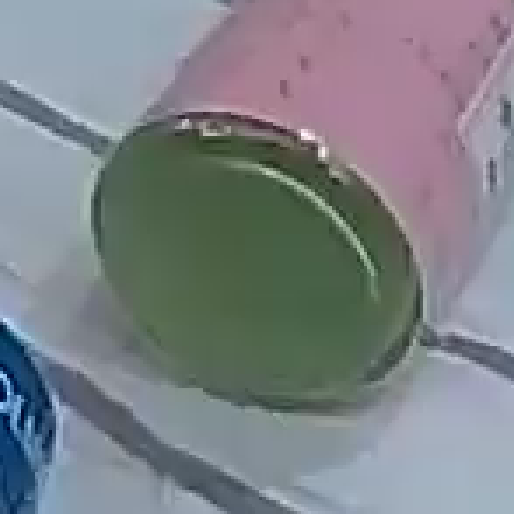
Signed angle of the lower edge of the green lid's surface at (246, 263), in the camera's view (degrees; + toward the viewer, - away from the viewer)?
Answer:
-33
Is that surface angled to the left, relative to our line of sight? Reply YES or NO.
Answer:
YES
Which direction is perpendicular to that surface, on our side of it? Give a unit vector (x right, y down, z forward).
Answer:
(-0.42, 0.49, -0.76)
